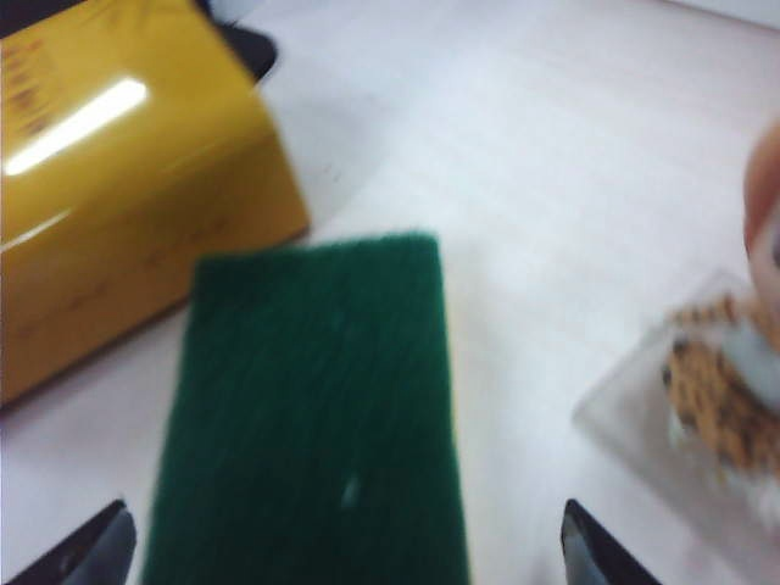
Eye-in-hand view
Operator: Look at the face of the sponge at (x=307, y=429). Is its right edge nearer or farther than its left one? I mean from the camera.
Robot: Nearer.
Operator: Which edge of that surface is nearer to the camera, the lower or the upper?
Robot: Lower.
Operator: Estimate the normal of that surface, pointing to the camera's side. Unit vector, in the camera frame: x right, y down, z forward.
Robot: (-0.16, -0.49, -0.85)
